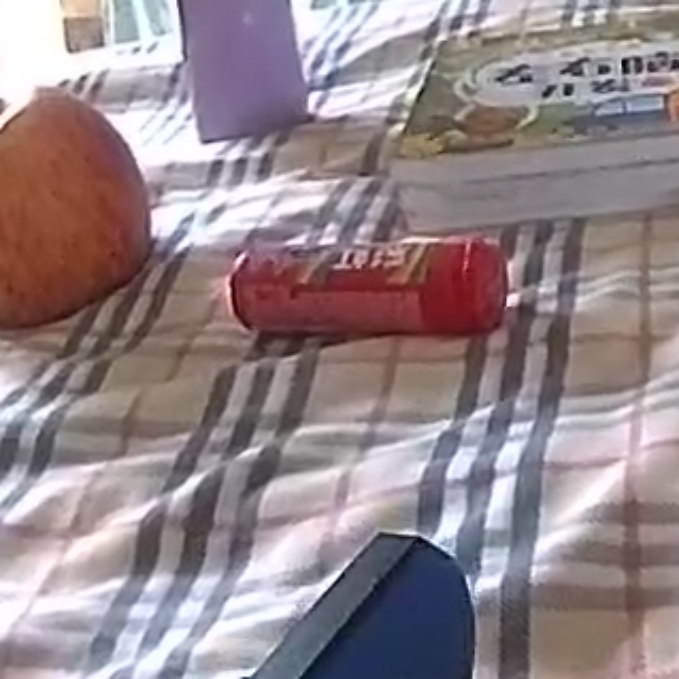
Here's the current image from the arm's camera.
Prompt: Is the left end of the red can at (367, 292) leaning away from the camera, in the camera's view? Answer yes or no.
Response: yes

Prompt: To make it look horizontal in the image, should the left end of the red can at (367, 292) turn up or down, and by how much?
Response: turn it 1° up

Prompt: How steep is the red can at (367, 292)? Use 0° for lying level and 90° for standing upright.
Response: 1°

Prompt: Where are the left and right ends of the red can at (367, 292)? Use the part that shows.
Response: (227, 294) and (508, 289)

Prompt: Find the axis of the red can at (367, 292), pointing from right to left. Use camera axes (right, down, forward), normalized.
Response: x=-0.93, y=0.02, z=0.38

